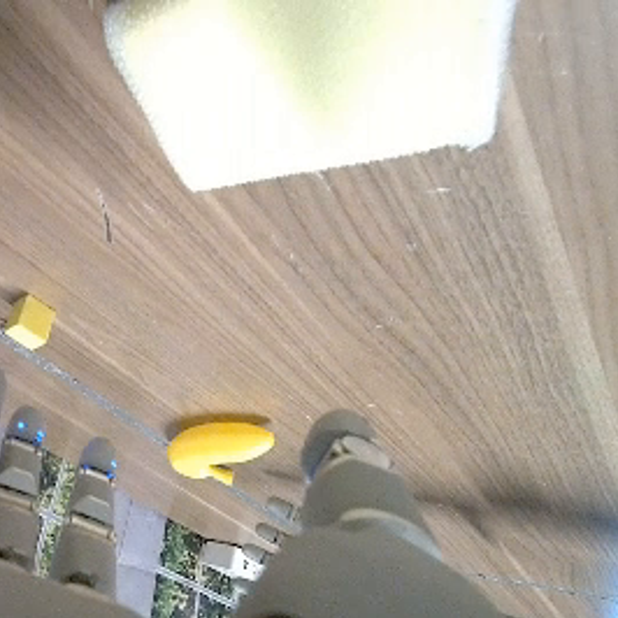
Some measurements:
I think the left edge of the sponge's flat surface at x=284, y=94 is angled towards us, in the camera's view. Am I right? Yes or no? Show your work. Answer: Normal (right, down, forward): x=-0.16, y=0.82, z=-0.55
Result: No
